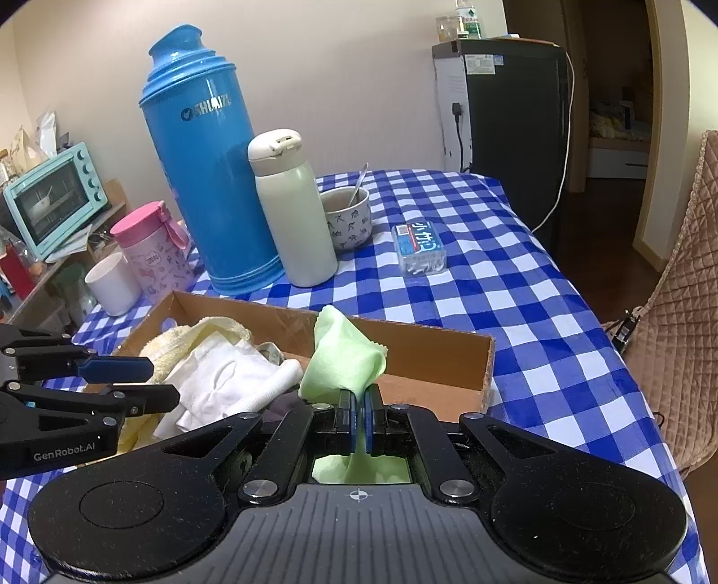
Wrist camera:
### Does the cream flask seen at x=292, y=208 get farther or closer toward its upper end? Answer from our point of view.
Closer.

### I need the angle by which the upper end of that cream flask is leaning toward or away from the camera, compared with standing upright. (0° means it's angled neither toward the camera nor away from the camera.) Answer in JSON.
{"direction": "away", "degrees": 1}

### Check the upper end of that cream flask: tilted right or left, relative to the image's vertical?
Left.

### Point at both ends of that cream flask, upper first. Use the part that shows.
x=270, y=130 and x=316, y=285

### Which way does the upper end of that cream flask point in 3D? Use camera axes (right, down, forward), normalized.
(-0.18, -0.79, -0.59)

